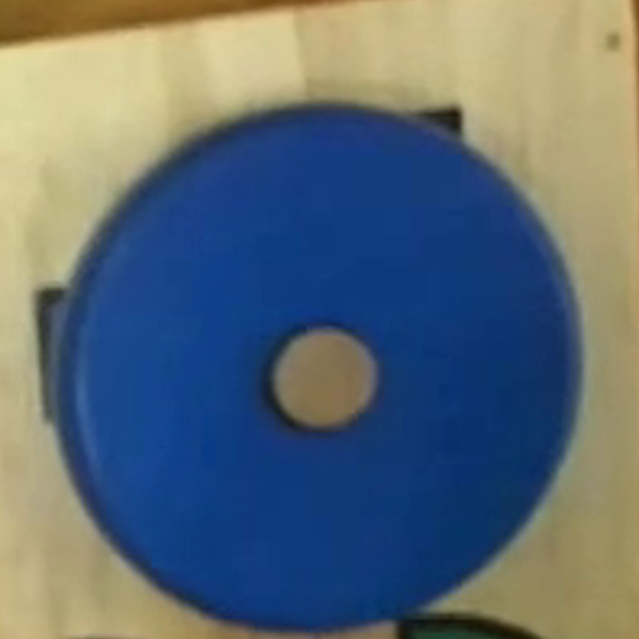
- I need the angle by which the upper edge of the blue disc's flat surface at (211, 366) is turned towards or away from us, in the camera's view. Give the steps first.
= Normal (right, down, forward): [0.16, 0.11, -0.98]
Result: 7° towards
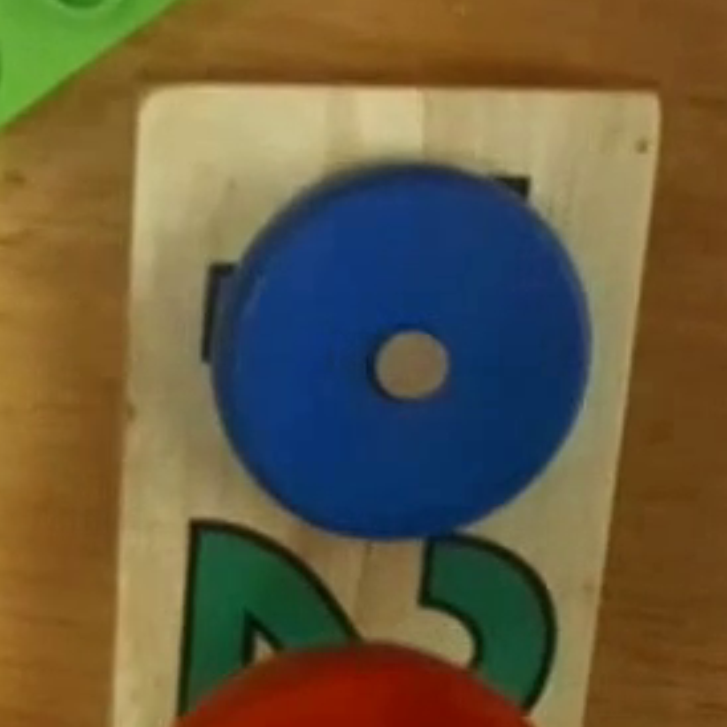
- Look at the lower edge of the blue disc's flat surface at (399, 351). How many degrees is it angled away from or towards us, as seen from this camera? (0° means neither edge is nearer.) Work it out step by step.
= Normal (right, down, forward): [0.22, 0.25, -0.94]
Result: 14° away
